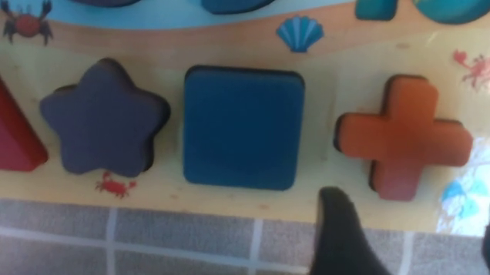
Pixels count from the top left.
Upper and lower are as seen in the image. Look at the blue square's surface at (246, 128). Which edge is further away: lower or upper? lower
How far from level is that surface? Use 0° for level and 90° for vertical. 5 degrees
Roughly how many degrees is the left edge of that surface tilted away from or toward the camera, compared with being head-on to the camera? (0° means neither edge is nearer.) 3 degrees away
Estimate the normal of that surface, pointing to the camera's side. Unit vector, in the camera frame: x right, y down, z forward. (-0.06, 0.27, -0.96)
